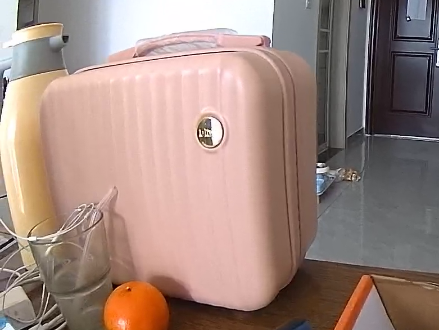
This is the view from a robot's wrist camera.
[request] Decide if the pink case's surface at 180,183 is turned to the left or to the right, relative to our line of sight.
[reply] to the left
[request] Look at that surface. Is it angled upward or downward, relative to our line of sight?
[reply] downward
